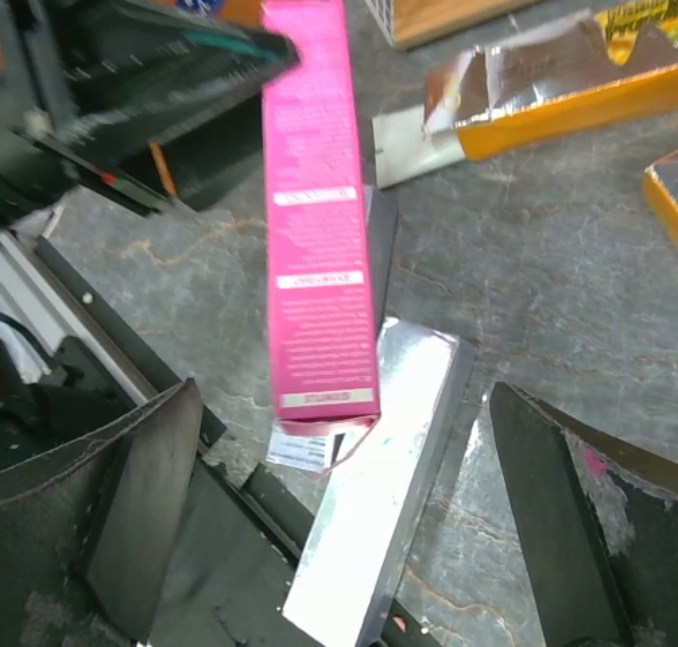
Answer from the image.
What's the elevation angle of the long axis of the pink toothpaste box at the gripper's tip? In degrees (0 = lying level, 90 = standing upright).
1 deg
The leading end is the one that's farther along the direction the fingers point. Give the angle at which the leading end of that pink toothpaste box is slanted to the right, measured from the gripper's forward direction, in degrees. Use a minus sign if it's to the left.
-4
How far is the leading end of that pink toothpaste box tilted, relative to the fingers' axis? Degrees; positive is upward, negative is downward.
25
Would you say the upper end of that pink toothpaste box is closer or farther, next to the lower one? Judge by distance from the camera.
farther
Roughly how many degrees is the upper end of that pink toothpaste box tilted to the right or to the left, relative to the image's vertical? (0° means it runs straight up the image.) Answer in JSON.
{"direction": "left", "degrees": 3}
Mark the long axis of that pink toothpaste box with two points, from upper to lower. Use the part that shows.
x=302, y=0 and x=328, y=434
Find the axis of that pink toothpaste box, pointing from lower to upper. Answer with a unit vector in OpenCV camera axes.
[-0.07, -0.96, 0.27]
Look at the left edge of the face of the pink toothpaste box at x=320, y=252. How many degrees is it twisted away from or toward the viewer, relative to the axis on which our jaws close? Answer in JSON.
{"direction": "away", "degrees": 2}
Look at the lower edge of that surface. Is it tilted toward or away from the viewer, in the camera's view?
toward
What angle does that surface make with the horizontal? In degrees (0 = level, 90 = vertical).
26 deg
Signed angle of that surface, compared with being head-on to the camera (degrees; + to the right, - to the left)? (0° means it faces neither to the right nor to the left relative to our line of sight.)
-6
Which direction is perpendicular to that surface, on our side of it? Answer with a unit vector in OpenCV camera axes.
[-0.06, -0.27, -0.96]
